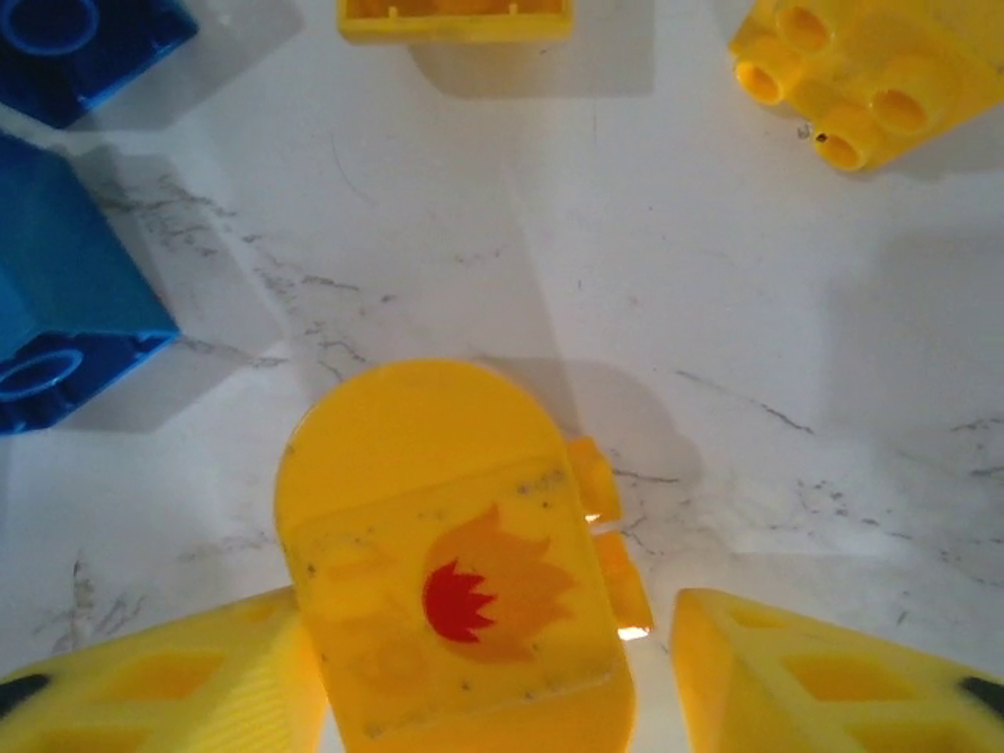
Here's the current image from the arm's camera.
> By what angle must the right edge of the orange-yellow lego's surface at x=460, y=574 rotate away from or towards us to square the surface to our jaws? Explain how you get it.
Normal (right, down, forward): x=-0.03, y=-0.04, z=-1.00
Line between the fingertips: x=1.00, y=0.00, z=-0.01
Result: turn it away from us by 1°
